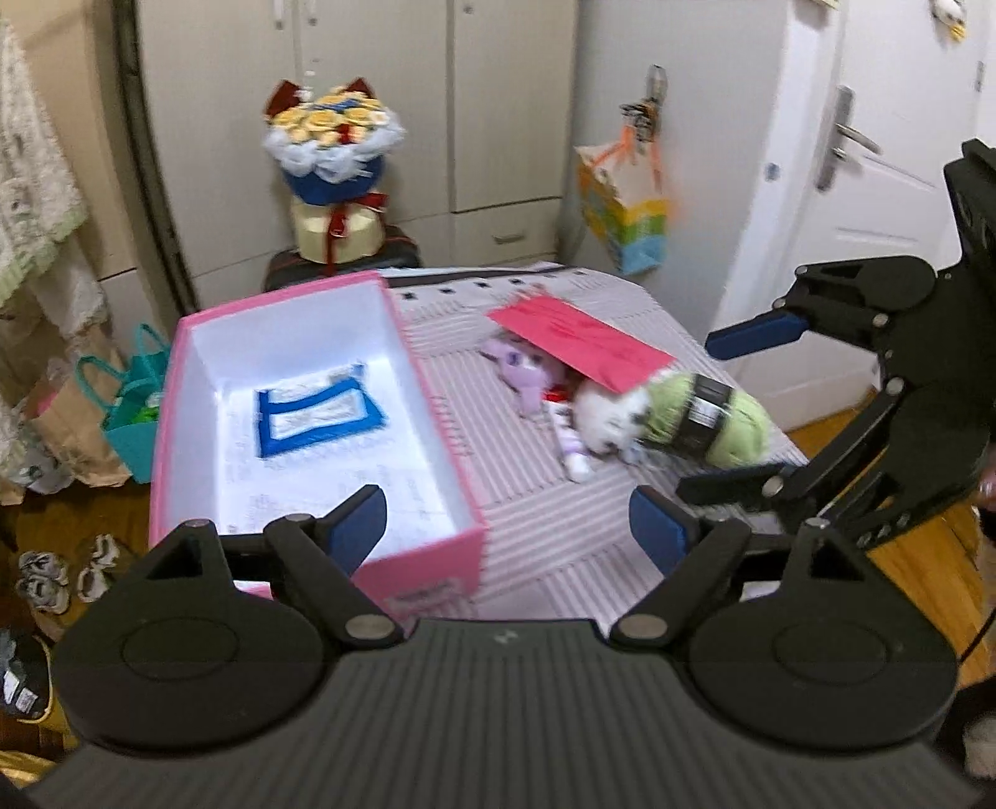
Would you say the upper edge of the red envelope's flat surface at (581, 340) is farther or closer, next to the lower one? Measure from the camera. Farther
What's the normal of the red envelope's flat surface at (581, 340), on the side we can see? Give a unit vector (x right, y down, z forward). (0.02, -0.77, -0.63)
